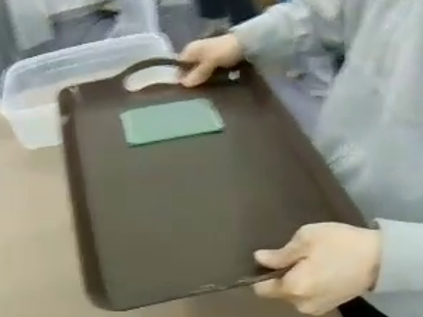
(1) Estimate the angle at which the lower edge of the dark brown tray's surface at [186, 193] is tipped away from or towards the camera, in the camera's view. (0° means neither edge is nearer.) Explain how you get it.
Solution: Normal (right, down, forward): [0.01, -0.76, -0.64]
Result: towards the camera by 46 degrees
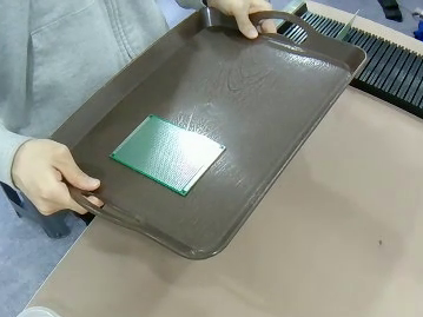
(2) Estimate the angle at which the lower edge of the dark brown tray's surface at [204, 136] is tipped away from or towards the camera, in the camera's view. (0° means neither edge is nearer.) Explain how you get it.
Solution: Normal (right, down, forward): [-0.14, -0.63, -0.76]
Result: towards the camera by 43 degrees
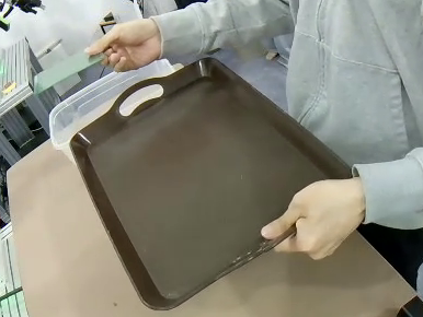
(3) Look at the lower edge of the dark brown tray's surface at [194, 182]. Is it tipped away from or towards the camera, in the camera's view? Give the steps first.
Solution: Normal (right, down, forward): [-0.23, -0.68, -0.69]
Result: towards the camera
